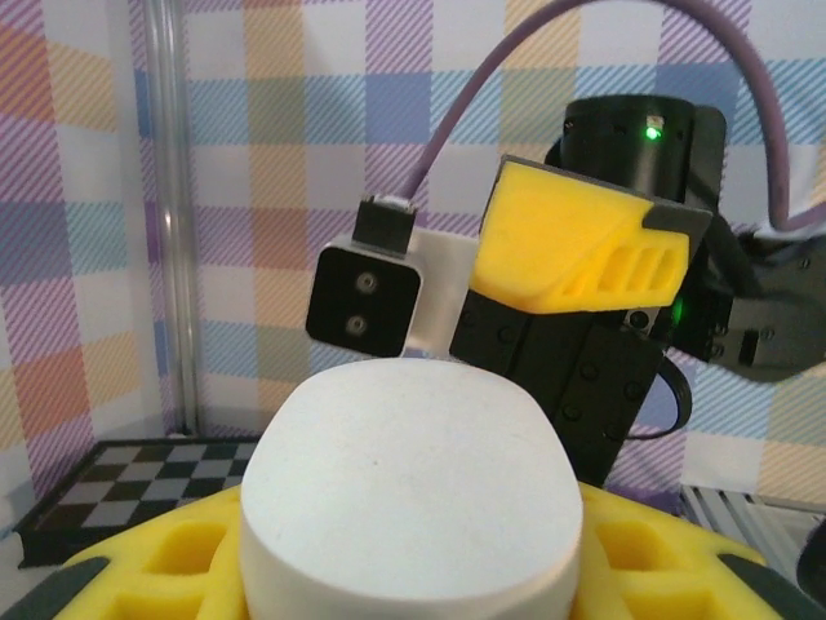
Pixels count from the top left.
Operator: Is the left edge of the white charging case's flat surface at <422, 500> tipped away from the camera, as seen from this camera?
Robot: no
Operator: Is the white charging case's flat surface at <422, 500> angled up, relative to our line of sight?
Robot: yes
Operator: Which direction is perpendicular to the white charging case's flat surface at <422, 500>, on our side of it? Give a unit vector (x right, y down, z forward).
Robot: x=0.09, y=-0.91, z=-0.40
